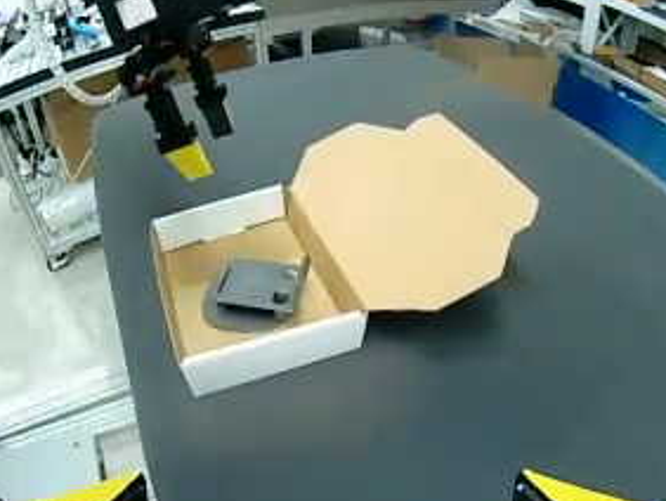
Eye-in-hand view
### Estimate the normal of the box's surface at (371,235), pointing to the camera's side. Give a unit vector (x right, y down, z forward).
(-0.28, -0.63, -0.72)

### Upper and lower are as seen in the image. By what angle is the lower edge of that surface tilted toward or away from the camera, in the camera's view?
42° toward the camera.

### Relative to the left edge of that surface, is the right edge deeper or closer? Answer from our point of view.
Closer.

